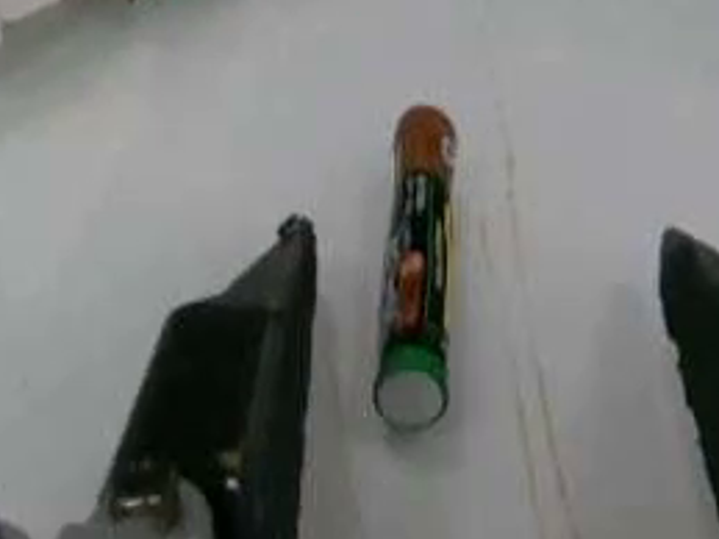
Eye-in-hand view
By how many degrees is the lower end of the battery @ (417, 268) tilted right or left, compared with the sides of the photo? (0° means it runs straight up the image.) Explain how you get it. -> Ends: lower (407, 430); upper (427, 106)
Result: Left by 4 degrees
